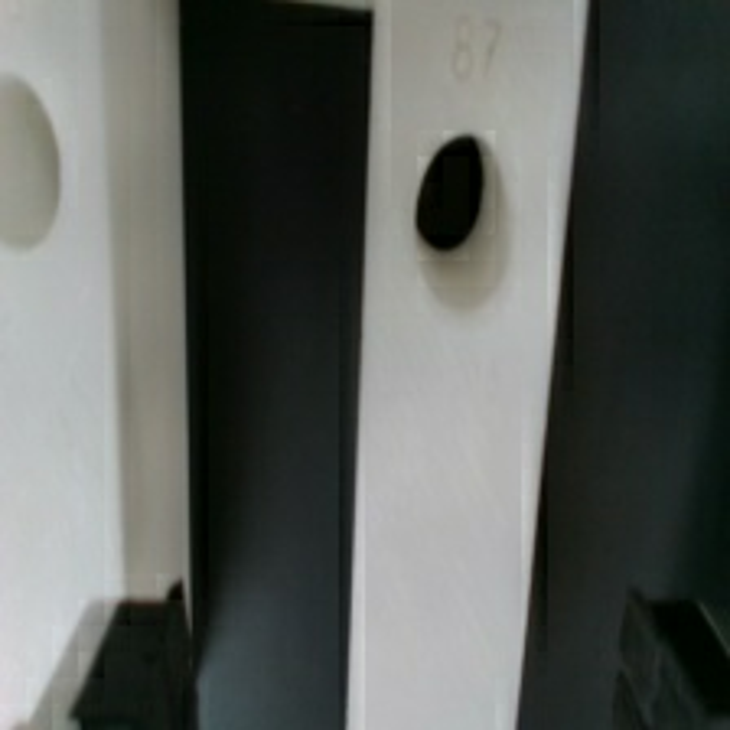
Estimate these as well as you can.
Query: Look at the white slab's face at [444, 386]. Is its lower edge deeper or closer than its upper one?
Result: deeper
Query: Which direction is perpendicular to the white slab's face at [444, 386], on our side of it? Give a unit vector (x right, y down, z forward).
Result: [-0.05, 0.28, -0.96]
